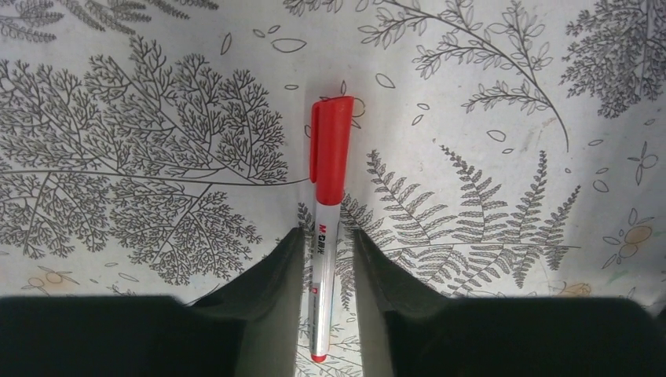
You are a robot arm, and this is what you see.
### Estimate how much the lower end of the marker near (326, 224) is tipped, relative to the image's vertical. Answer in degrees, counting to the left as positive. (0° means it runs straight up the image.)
4

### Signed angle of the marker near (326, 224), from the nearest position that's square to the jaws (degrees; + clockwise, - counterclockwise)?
4

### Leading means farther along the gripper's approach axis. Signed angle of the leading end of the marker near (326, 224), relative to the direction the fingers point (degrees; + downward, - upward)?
-69

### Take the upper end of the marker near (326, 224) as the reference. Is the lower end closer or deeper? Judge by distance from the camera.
deeper

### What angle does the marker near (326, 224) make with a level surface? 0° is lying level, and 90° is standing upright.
0 degrees

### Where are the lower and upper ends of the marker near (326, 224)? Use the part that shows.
(317, 362) and (334, 95)

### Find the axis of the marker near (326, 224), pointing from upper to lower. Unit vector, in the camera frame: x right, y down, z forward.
(-0.06, 0.88, 0.47)

